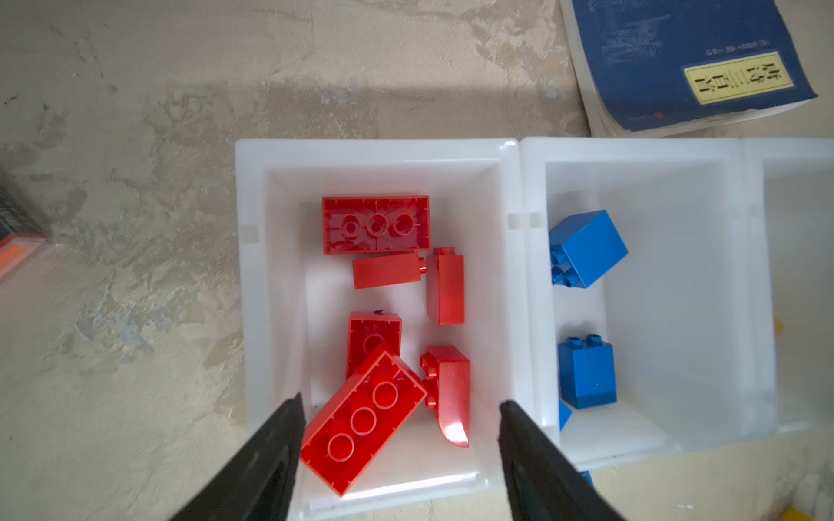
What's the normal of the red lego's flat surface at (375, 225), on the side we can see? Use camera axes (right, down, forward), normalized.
[0.16, 0.04, -0.99]
